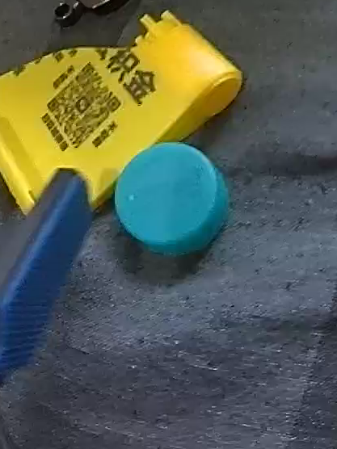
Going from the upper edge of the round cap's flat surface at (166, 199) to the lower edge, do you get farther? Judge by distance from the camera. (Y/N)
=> N
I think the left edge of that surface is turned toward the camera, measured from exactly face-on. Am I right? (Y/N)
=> N
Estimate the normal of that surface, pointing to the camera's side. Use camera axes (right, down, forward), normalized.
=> x=-0.29, y=-0.22, z=-0.93
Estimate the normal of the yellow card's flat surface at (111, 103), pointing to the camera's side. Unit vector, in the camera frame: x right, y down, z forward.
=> x=-0.38, y=-0.10, z=-0.92
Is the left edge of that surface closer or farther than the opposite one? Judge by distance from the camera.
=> Farther
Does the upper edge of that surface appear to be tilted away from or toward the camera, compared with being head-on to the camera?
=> Away
